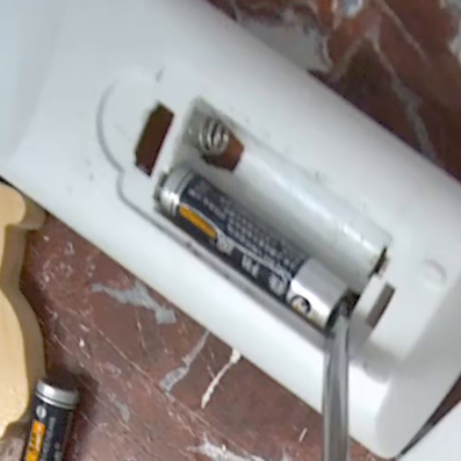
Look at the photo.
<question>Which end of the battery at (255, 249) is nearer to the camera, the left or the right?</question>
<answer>The right end.</answer>
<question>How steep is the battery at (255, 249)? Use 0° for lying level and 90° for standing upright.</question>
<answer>4°.</answer>
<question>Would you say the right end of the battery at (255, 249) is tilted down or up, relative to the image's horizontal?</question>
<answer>Down.</answer>
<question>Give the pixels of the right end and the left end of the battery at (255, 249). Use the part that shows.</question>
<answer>(342, 313) and (161, 181)</answer>
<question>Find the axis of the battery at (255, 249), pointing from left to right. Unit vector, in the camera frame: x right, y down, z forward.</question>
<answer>[0.77, 0.47, -0.44]</answer>
